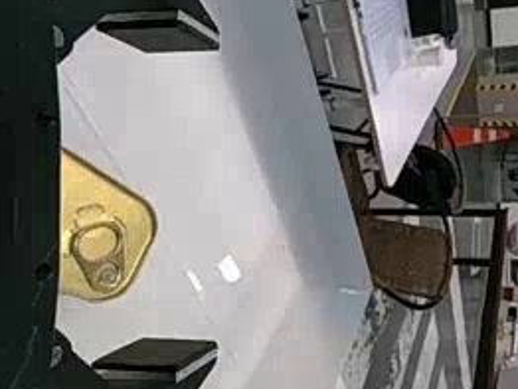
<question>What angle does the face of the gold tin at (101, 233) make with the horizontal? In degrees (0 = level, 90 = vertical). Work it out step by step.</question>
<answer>Normal (right, down, forward): x=0.81, y=-0.02, z=-0.59
Up: x=0.80, y=0.00, z=-0.60
Result: 1 deg</answer>
